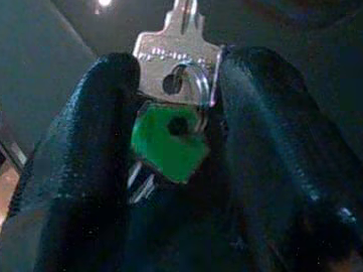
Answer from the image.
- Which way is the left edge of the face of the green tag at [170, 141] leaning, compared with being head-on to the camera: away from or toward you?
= Toward
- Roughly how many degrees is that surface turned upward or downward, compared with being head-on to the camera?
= 15° down
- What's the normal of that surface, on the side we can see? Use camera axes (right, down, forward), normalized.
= [0.36, 0.23, -0.90]
